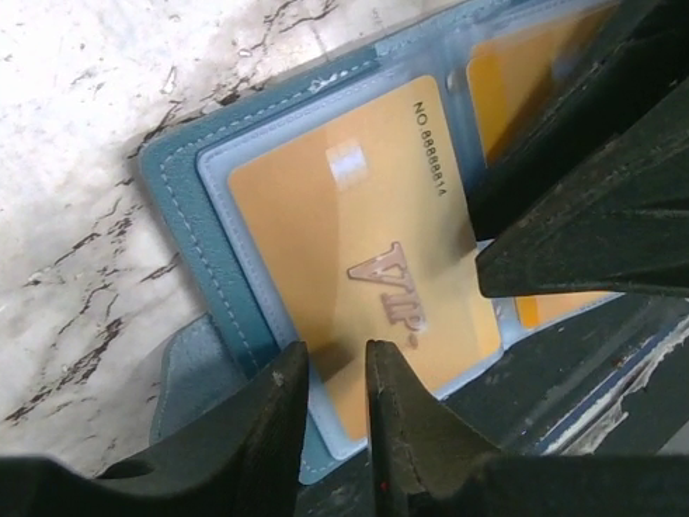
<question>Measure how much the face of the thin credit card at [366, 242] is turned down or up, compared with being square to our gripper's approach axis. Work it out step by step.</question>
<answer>Normal (right, down, forward): (0.44, 0.31, -0.84)
Fingers: (0.01, -0.75, 0.66)
Result: up by 28 deg</answer>
